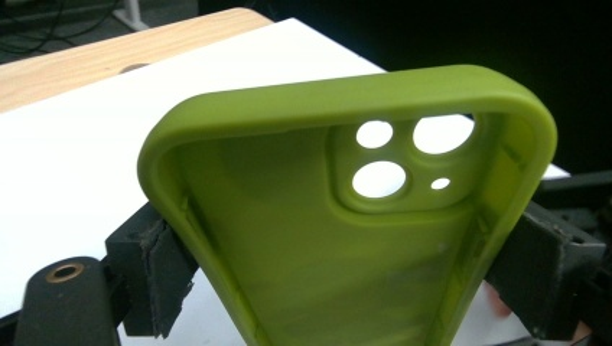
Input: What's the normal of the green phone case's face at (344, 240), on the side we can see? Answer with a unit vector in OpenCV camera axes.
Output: x=0.04, y=0.57, z=-0.82
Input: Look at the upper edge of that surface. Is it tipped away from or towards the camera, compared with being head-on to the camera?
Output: Towards
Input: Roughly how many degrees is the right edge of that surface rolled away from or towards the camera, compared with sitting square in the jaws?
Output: 2° away
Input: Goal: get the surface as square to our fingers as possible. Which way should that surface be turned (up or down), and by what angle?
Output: Turn it 17° up
